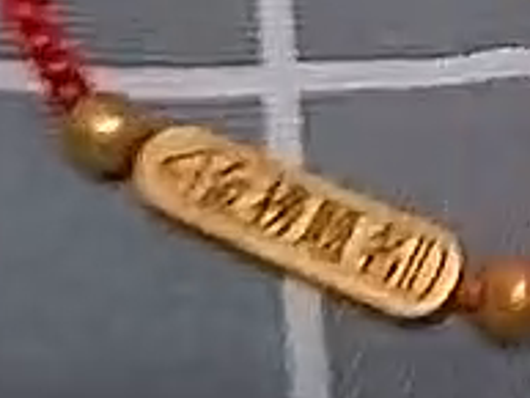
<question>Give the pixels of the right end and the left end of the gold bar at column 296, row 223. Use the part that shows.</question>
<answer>column 457, row 290 and column 137, row 151</answer>
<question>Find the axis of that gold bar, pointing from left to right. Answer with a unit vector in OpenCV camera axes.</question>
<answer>x=0.89, y=0.41, z=-0.20</answer>
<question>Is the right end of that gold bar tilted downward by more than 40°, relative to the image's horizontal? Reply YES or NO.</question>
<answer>NO</answer>
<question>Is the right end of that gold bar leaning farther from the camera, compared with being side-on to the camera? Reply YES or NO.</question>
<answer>NO</answer>
